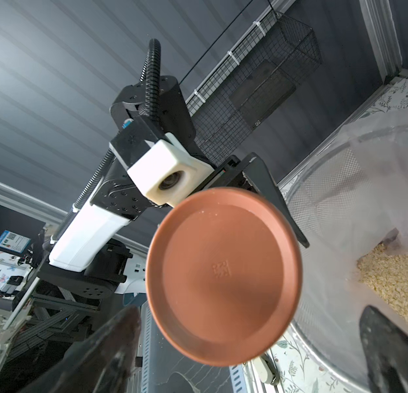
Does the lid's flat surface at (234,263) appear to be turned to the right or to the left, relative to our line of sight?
left

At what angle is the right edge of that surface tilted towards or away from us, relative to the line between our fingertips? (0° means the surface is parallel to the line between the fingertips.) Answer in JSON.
{"direction": "towards", "degrees": 8}

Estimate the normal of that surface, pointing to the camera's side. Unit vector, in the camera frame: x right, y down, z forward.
x=-0.34, y=-0.12, z=-0.93

